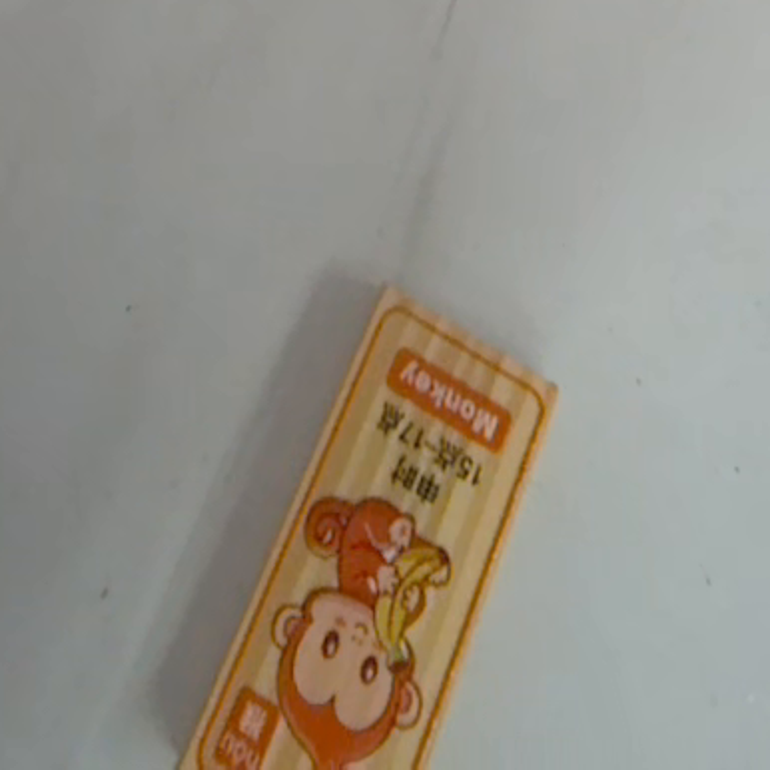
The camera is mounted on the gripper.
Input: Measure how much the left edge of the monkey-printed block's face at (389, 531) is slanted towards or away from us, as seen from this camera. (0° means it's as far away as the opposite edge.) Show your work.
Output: Normal (right, down, forward): x=0.05, y=0.00, z=-1.00
Result: 3 degrees towards us
